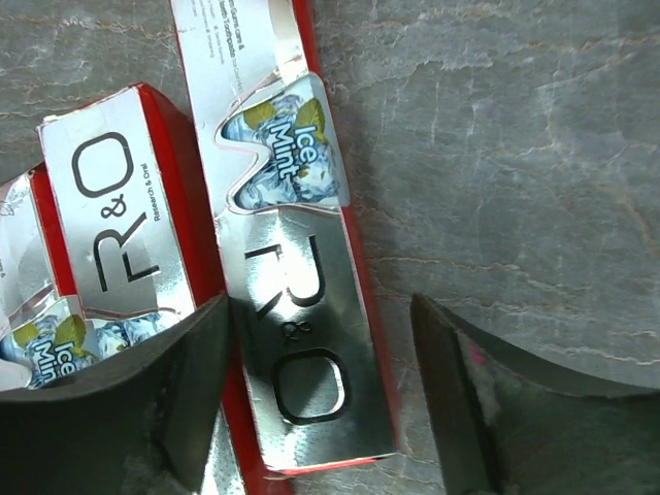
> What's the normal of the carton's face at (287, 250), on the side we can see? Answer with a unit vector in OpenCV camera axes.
[-0.19, -0.07, -0.98]
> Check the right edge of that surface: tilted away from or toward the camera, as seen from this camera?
Toward the camera.
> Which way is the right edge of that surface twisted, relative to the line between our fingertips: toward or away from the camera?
Toward the camera.
